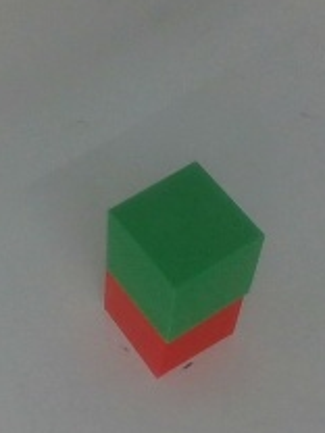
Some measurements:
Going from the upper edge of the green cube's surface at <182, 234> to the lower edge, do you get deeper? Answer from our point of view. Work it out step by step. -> Normal (right, down, forward): (0.01, -0.52, -0.85)
Result: no
